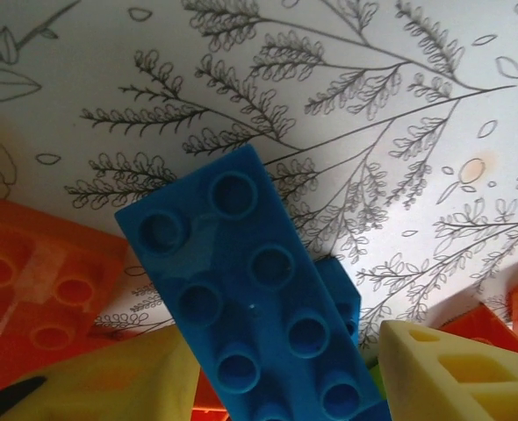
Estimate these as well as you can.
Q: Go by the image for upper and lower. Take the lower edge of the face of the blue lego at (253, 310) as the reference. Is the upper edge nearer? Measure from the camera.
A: Yes.
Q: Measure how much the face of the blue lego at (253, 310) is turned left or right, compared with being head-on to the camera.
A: Left by 1 degree.
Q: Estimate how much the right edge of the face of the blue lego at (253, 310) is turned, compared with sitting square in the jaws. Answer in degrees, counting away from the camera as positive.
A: 4
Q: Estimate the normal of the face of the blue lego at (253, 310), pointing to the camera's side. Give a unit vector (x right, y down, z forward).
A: x=-0.01, y=0.10, z=-1.00
